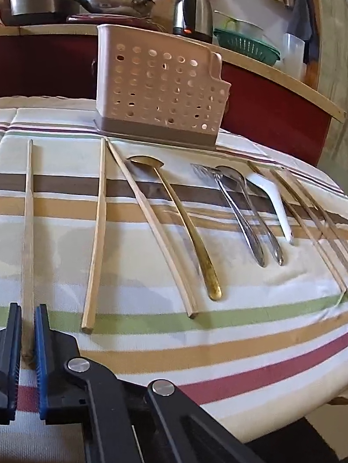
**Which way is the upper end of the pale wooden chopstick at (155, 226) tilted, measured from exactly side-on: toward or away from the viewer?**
Away from the viewer.

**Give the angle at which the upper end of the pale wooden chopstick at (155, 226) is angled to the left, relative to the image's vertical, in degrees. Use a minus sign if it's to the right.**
27

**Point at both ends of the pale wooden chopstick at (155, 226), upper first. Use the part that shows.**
(106, 140) and (194, 316)

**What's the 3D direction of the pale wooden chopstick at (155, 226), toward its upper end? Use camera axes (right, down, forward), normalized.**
[-0.38, -0.68, 0.63]

